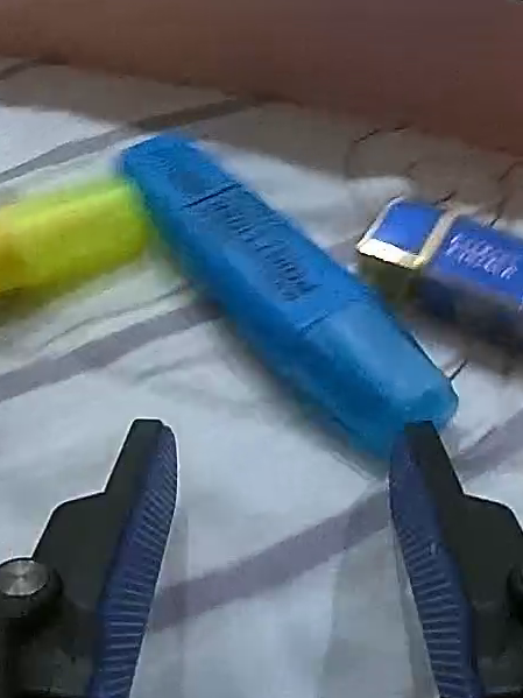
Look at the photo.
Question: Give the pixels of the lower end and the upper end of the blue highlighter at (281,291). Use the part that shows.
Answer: (427,442) and (136,139)

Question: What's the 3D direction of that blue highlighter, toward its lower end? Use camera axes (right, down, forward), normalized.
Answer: (0.57, 0.65, -0.50)

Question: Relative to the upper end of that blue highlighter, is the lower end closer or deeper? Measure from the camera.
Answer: closer

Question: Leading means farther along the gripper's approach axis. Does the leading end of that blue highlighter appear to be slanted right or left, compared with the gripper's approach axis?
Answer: left

